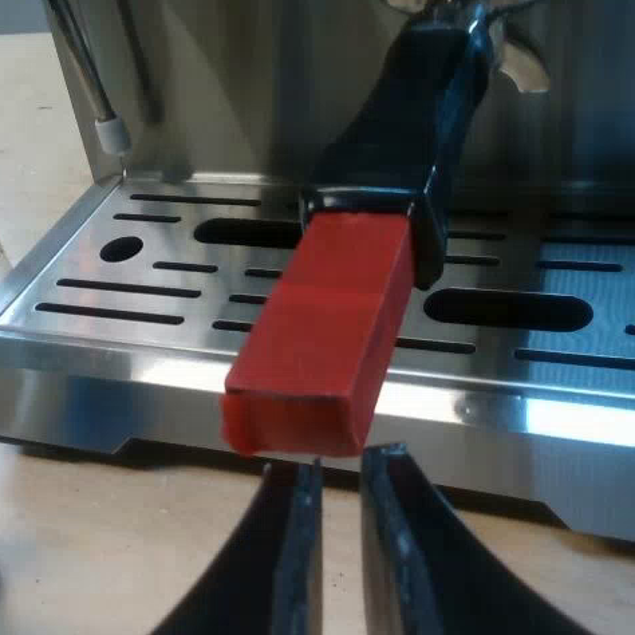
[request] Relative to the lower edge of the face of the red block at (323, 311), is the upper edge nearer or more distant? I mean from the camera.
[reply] more distant
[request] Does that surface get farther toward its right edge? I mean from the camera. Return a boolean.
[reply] false
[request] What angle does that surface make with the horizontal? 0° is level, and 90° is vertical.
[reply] 1°
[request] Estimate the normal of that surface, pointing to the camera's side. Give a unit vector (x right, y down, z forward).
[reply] [-0.17, -0.73, -0.66]
